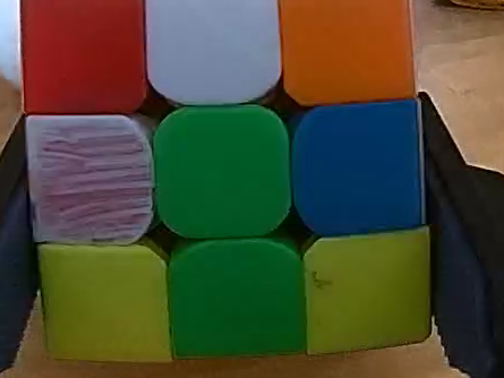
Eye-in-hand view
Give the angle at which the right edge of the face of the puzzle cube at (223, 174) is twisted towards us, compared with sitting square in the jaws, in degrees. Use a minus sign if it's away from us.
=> 2
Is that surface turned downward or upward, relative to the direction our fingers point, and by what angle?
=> up by 25°
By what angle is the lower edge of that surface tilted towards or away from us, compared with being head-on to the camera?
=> away by 11°
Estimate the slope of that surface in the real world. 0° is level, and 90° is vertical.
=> 5°
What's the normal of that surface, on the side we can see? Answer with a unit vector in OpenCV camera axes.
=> [0.02, 0.21, -0.98]
